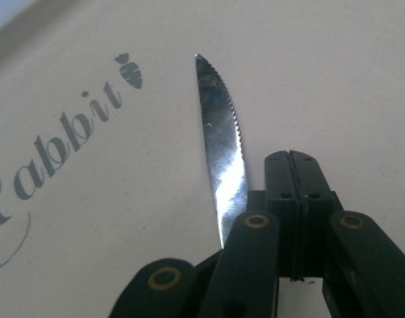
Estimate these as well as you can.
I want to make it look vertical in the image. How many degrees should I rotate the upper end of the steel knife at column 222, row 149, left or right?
turn it right by 8°
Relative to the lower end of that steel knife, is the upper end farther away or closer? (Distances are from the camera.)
farther away
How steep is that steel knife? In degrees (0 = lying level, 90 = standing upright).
1°
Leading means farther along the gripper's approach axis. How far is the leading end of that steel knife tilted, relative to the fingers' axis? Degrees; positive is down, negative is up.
-55
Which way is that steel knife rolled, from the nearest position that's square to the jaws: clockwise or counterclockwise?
counterclockwise
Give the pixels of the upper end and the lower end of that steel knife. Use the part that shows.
column 208, row 53 and column 236, row 243
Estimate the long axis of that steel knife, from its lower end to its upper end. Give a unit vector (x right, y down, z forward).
(-0.11, -0.94, 0.32)
